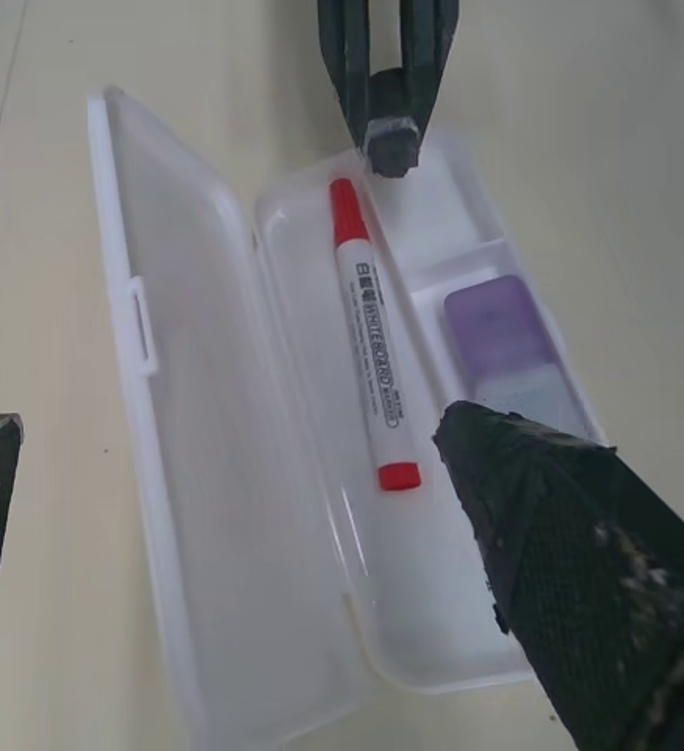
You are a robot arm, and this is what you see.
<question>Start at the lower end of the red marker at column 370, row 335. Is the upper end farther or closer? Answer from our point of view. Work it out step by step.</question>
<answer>Ends: upper column 337, row 180; lower column 403, row 489
Axis, lower to upper (right, down, forward): [-0.17, -0.93, 0.33]
Result: farther</answer>
